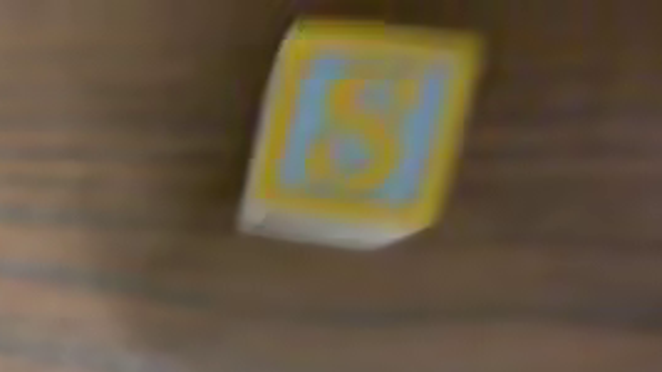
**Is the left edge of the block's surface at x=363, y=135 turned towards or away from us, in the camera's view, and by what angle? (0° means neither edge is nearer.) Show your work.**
Normal (right, down, forward): x=0.13, y=-0.14, z=-0.98
Result: towards by 9 degrees

